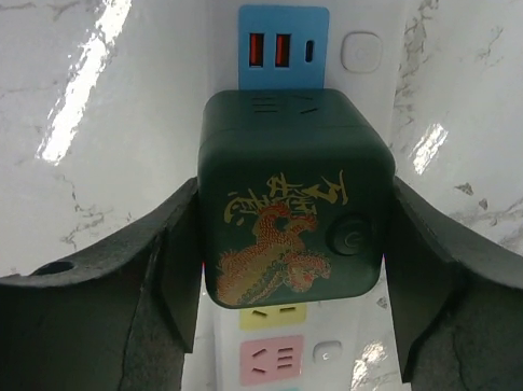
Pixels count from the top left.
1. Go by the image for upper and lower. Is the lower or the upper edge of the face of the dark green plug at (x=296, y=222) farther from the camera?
Lower
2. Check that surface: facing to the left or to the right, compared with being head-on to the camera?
Right
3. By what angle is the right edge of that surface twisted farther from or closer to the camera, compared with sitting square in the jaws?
Farther by 10 deg
